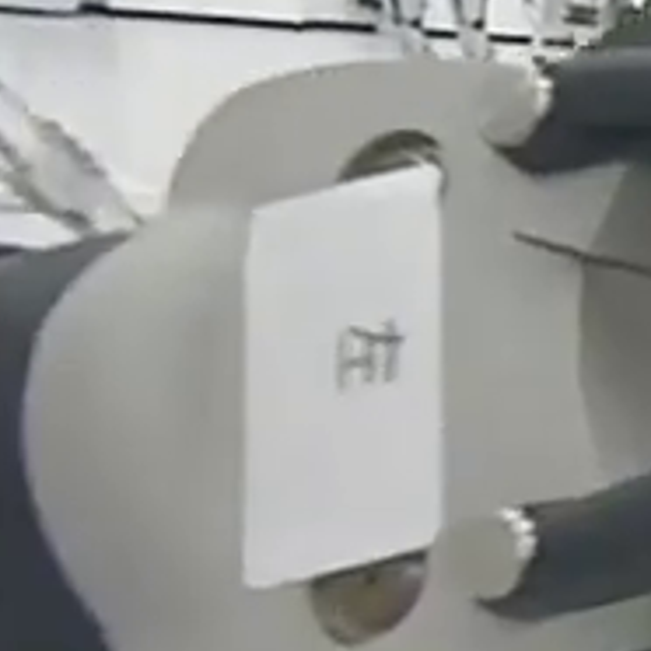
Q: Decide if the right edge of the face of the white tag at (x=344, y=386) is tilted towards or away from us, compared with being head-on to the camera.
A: towards
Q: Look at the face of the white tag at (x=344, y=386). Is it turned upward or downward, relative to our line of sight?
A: up
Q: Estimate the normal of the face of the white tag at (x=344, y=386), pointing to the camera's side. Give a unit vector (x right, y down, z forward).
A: (-0.71, -0.30, -0.64)
